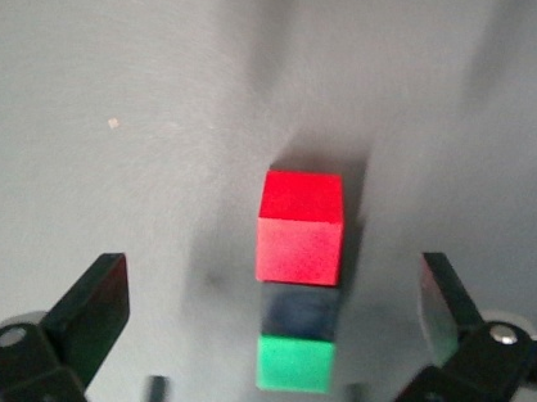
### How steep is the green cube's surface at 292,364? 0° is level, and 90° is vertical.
9 degrees

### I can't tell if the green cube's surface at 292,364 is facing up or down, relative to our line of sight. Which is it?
Down

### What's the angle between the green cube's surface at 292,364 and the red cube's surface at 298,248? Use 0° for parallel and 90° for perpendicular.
5 degrees

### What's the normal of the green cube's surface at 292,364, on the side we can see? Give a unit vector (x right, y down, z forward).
x=-0.13, y=0.41, z=-0.90

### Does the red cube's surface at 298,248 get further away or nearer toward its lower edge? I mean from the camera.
Further away

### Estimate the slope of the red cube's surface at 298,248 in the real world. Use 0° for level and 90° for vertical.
5 degrees

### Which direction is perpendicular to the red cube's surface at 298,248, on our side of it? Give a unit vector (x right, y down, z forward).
x=-0.16, y=0.48, z=-0.86

